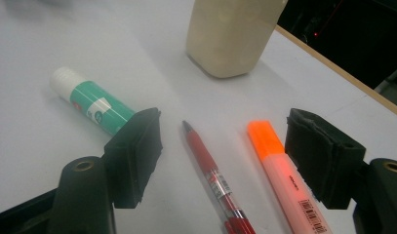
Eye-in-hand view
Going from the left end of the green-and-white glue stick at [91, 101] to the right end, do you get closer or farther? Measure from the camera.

closer

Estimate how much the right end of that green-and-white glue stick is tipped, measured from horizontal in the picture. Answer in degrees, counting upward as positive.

-37

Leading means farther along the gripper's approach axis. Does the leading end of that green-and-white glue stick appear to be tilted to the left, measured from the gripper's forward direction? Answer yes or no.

yes

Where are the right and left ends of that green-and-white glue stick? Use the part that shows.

[124, 125] and [54, 73]

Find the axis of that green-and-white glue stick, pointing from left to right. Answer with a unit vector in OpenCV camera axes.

x=0.81, y=0.53, z=-0.25

